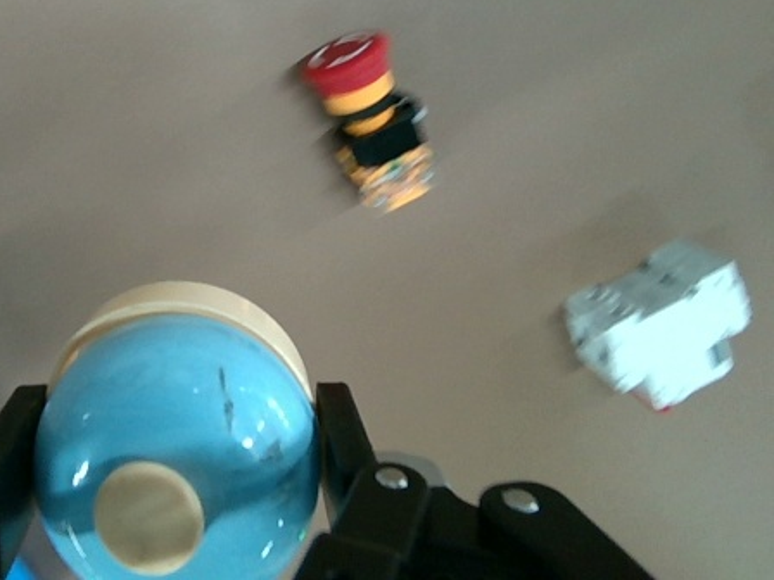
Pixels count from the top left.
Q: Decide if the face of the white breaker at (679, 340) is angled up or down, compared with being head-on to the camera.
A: Down.
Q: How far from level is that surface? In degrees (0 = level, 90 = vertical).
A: 1 degree.
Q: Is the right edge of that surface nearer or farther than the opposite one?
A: Farther.
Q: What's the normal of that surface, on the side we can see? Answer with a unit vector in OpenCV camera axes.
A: x=0.36, y=0.44, z=-0.83
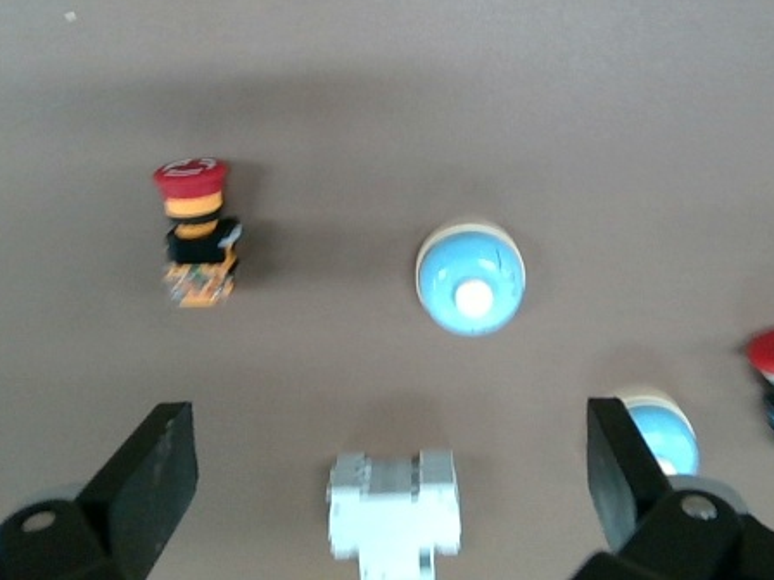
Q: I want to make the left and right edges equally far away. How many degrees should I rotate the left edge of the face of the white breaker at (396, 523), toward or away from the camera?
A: Turn it toward the camera by 2 degrees.
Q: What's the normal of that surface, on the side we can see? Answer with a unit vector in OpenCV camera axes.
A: x=-0.05, y=0.35, z=-0.94
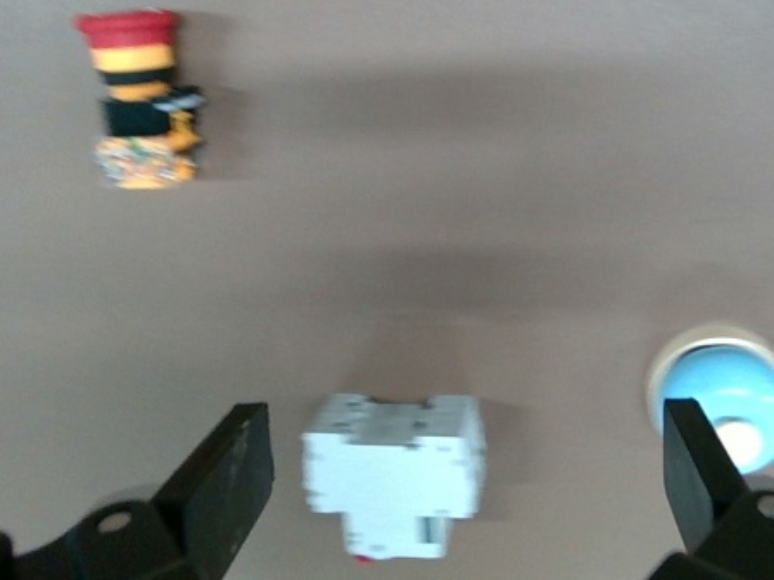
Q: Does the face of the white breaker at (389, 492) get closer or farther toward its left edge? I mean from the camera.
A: Farther.
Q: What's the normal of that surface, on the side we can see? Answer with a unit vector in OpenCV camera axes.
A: x=-0.27, y=0.37, z=-0.89
